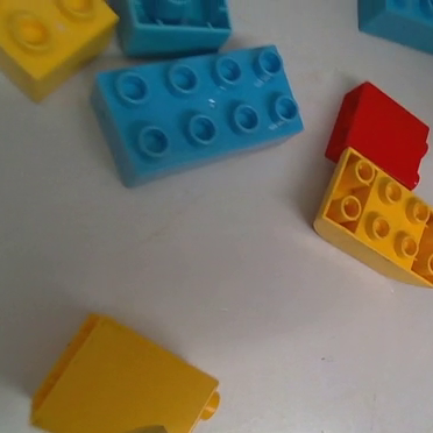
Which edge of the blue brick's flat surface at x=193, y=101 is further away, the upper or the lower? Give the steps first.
Normal (right, down, forward): x=0.35, y=-0.15, z=-0.93
Result: upper
